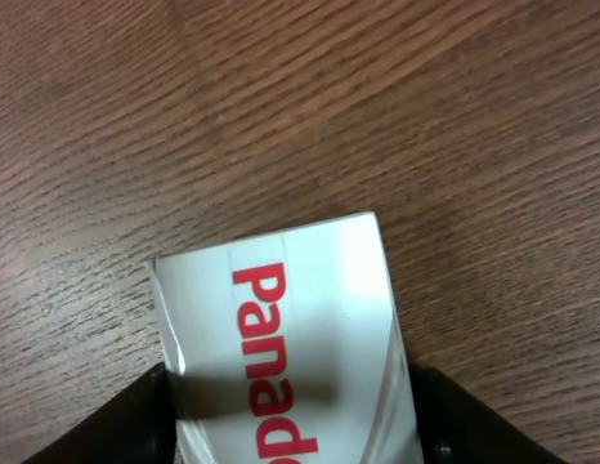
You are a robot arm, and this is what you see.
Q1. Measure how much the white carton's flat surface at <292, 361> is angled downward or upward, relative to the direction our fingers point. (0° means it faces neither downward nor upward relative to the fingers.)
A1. upward by 22°

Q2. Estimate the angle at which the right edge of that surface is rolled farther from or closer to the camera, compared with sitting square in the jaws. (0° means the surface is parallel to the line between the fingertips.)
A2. closer to the camera by 7°

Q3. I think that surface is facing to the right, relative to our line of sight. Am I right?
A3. no

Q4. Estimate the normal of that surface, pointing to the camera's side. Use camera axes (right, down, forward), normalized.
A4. [-0.14, 0.04, -0.99]

